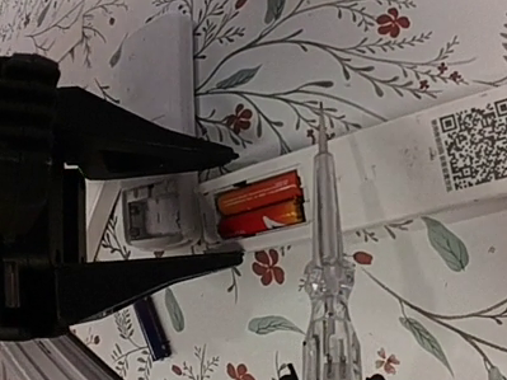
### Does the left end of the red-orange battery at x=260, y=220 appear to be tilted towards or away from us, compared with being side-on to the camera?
away

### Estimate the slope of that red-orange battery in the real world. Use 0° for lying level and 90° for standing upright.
4°

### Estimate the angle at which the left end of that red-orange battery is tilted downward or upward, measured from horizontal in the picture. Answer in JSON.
{"direction": "down", "degrees": 14}

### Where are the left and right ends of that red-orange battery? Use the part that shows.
x=218, y=230 and x=303, y=210

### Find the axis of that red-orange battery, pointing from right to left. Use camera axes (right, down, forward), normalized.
x=-0.81, y=0.23, z=0.53

